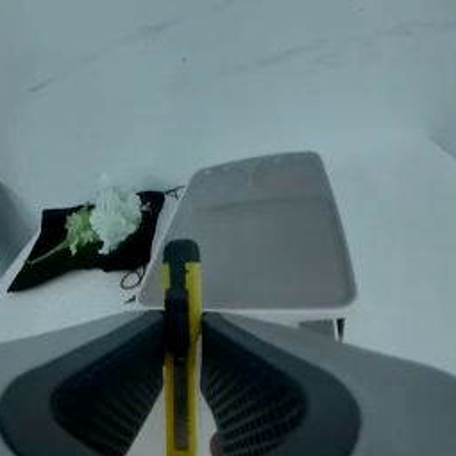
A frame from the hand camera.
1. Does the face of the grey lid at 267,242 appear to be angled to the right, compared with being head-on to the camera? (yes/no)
No.
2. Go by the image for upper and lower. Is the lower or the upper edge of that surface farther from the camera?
Upper.
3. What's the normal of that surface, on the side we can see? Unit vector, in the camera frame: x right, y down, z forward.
(-0.29, -0.70, -0.65)
